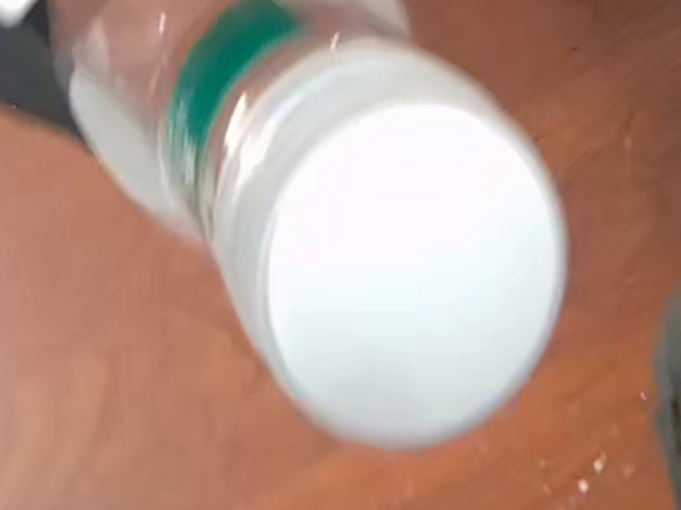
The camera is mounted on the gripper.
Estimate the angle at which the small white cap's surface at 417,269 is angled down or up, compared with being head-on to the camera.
25 degrees down
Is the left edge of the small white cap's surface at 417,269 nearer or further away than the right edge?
Nearer
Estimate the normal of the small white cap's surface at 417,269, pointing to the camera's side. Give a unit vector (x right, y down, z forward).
[0.29, 0.39, -0.88]
